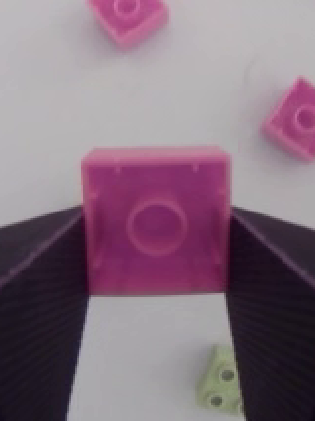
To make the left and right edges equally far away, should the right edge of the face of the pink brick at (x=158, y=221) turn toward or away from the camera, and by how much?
0 degrees

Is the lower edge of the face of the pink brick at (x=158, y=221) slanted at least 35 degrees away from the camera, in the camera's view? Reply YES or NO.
NO

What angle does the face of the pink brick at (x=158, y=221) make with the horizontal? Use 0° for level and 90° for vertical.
12 degrees

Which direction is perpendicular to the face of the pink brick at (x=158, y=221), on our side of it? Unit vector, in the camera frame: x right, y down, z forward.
(0.00, 0.23, -0.97)

